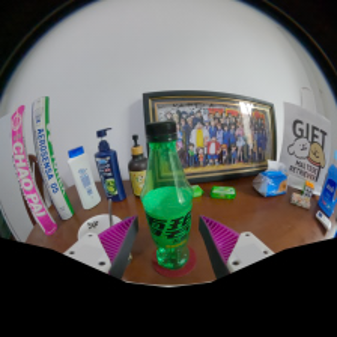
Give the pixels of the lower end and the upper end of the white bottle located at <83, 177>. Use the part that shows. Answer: <93, 206> and <75, 148>
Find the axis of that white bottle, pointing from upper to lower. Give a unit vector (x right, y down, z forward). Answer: [0.07, 0.93, 0.37]
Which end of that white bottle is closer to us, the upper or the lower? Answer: The upper end.
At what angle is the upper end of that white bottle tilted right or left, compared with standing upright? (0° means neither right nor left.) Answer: 0 degrees.
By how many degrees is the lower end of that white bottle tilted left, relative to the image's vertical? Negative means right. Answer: -17
